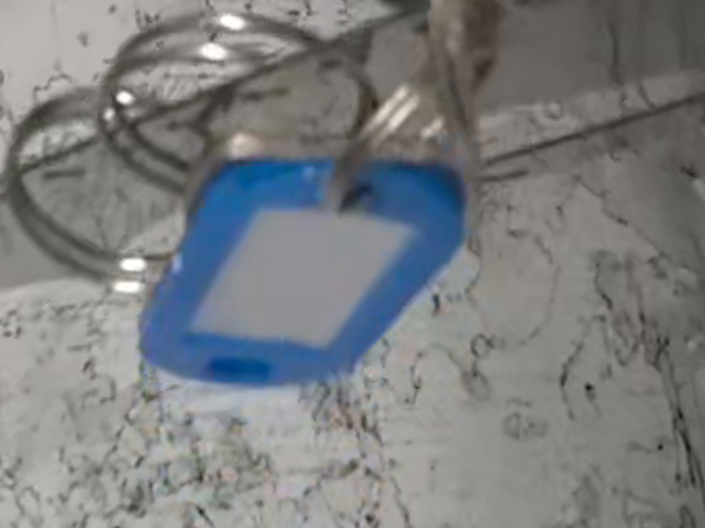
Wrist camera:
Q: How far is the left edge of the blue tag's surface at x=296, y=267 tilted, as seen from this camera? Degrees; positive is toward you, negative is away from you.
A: -4
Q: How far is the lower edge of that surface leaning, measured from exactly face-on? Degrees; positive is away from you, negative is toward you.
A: 64
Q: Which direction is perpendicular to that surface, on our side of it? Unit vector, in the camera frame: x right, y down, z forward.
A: [-0.01, 0.90, -0.44]
